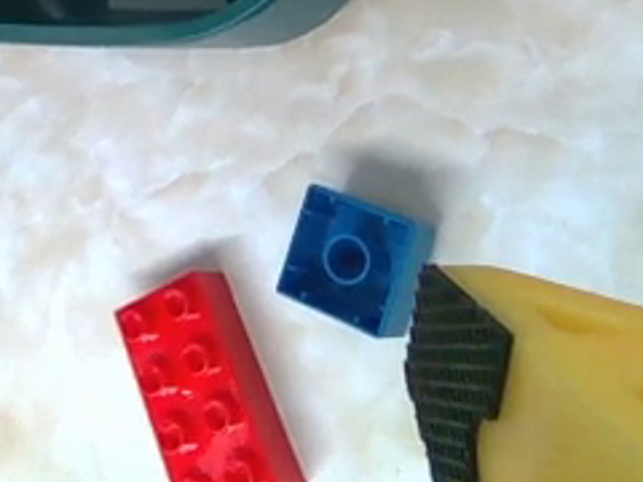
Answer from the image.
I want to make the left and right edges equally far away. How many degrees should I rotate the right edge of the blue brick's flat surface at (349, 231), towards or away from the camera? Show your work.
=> Normal (right, down, forward): (-0.42, -0.01, -0.91)
Result: turn it 24° away from the camera
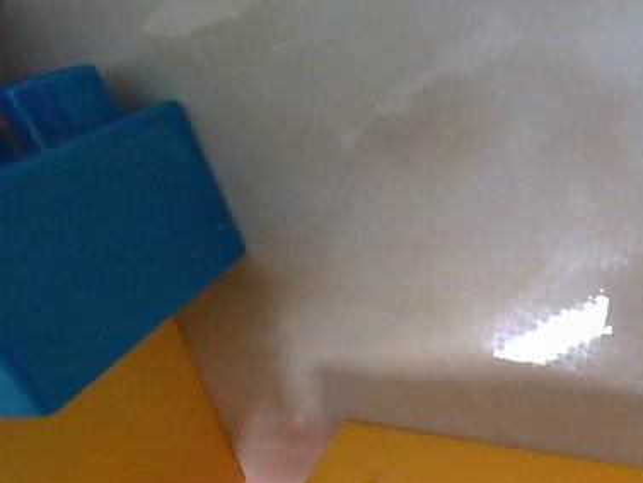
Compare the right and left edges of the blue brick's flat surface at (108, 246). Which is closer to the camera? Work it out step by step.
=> Normal (right, down, forward): (0.84, -0.05, -0.55)
Result: left
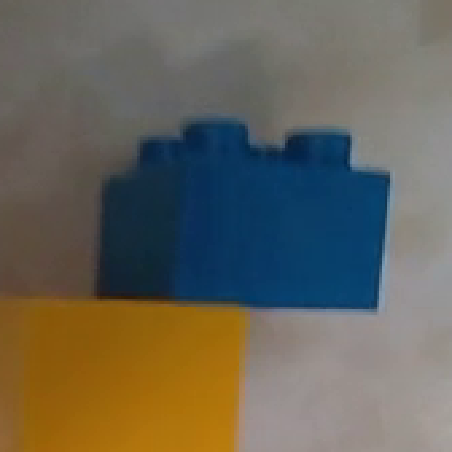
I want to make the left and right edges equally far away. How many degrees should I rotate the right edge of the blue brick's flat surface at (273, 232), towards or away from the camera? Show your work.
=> Normal (right, down, forward): (0.43, -0.05, -0.90)
Result: turn it 28° towards the camera
